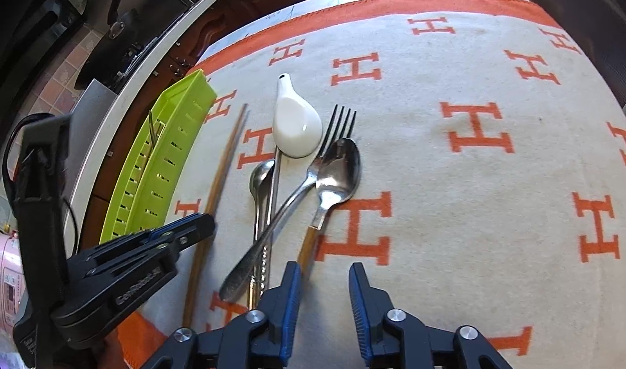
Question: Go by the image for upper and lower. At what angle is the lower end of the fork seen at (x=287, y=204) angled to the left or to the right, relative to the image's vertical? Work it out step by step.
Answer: Ends: lower (x=224, y=301); upper (x=354, y=109)
Result: To the left by 34°

